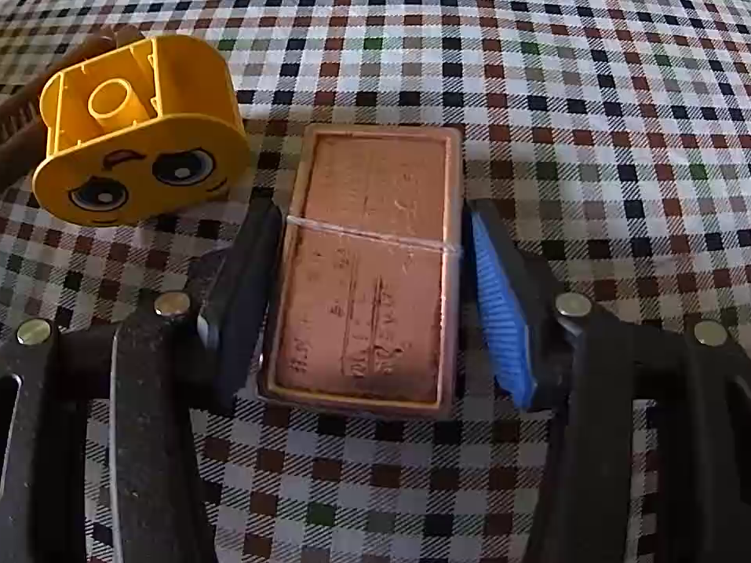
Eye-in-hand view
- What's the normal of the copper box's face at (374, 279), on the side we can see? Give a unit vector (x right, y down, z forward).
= (-0.04, -0.27, -0.96)
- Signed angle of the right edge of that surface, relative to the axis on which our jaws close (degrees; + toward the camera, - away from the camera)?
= 3
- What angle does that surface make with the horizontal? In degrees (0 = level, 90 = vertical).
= 1 degree
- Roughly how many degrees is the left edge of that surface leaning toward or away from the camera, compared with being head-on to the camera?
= 2 degrees away from the camera
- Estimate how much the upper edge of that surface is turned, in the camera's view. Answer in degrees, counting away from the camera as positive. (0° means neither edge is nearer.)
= 16
